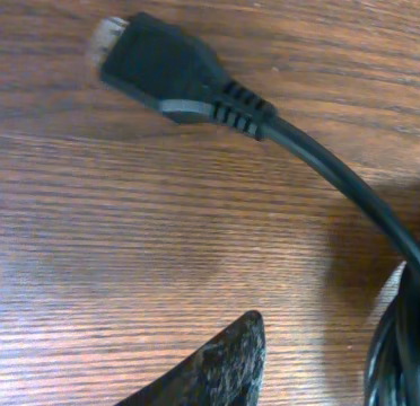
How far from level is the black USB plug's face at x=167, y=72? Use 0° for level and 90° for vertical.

12°

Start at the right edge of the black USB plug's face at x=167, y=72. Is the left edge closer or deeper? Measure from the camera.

deeper

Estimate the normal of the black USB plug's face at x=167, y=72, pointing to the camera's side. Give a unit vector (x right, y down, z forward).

[-0.23, -0.03, -0.97]

